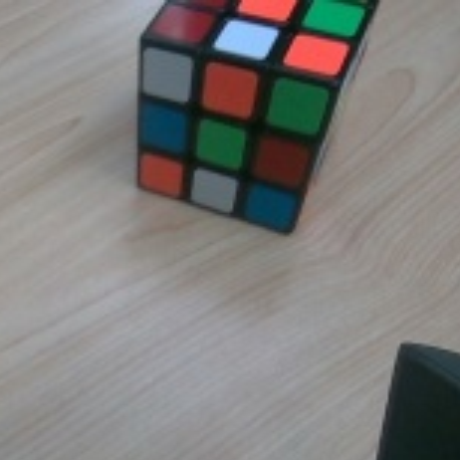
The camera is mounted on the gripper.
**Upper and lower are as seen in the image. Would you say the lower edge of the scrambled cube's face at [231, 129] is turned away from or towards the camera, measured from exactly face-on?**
Away

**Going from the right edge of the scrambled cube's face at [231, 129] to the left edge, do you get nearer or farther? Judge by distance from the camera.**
Farther

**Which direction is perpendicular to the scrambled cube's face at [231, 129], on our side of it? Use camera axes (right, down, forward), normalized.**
[-0.30, 0.64, -0.71]

